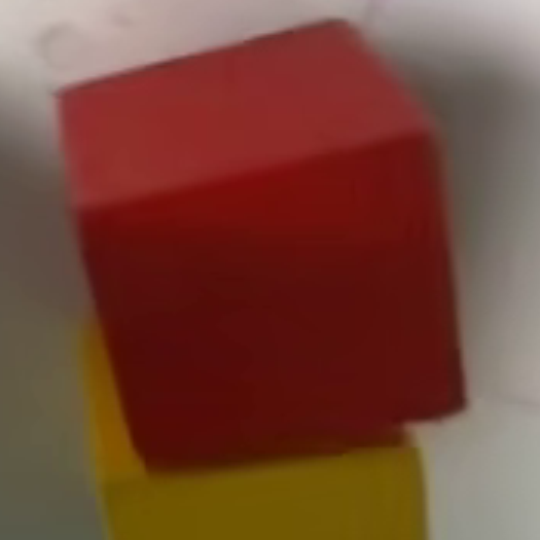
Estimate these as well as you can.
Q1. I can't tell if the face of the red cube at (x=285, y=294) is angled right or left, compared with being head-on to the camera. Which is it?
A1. Right

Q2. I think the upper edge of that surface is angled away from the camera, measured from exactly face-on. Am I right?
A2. Nope

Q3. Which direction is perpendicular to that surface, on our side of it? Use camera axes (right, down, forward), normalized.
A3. [0.21, 0.42, -0.88]

